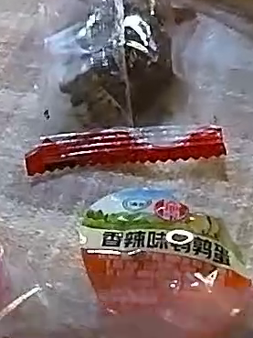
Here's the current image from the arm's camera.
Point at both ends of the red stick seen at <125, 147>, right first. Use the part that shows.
<226, 140> and <24, 154>

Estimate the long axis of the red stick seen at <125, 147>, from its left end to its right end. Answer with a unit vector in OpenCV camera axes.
(0.99, -0.06, -0.11)

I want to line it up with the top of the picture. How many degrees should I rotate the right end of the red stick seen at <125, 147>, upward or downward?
turn it down by 4 degrees

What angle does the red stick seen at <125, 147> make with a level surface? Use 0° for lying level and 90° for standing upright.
4 degrees

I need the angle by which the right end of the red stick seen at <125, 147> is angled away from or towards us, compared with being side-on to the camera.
towards by 6 degrees

